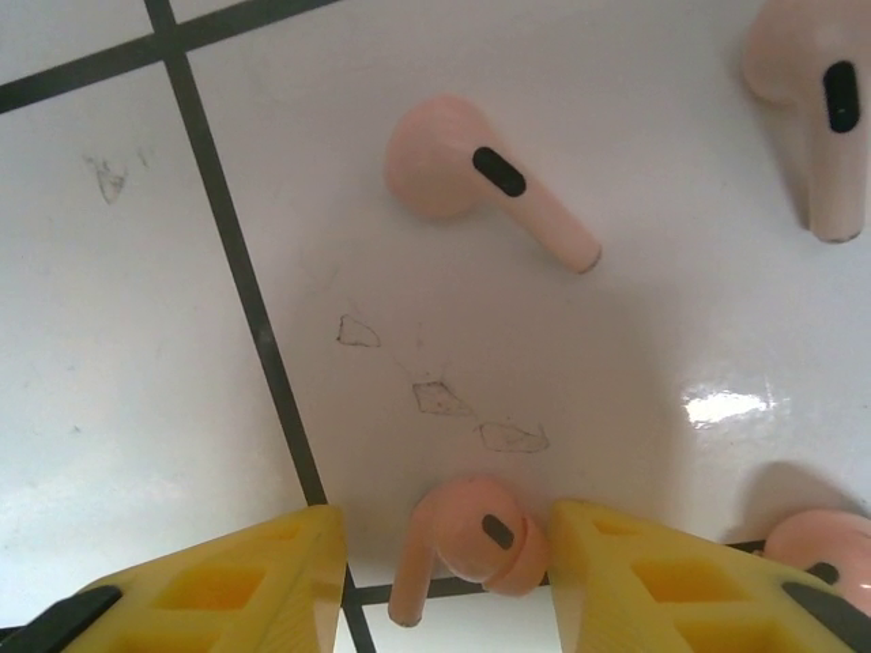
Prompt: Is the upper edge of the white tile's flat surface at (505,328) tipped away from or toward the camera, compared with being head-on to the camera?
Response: Toward

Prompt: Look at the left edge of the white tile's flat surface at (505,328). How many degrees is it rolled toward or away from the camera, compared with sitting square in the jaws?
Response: 7 deg away

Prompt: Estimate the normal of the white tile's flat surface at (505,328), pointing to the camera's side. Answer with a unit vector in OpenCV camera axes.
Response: x=-0.13, y=0.25, z=-0.96

